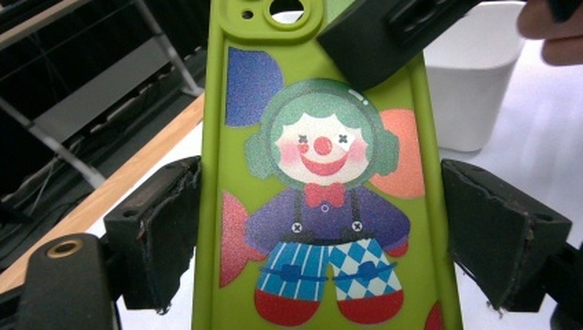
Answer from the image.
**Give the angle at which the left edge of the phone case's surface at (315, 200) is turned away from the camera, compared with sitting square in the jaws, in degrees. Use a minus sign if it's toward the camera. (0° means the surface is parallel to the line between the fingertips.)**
0

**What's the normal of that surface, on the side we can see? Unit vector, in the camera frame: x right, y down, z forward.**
(0.01, -0.22, -0.97)

